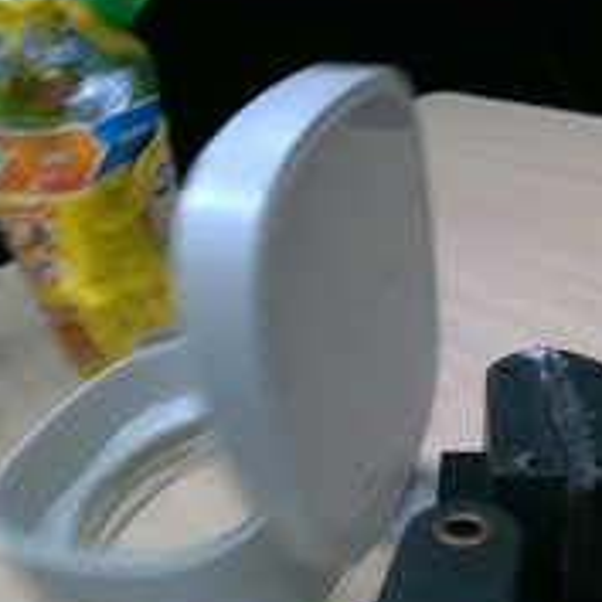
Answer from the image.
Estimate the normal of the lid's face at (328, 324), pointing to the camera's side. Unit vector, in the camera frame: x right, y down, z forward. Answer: x=0.90, y=0.10, z=-0.43
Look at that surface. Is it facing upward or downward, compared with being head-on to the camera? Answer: Downward
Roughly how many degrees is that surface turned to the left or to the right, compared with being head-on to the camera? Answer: To the right by 67°
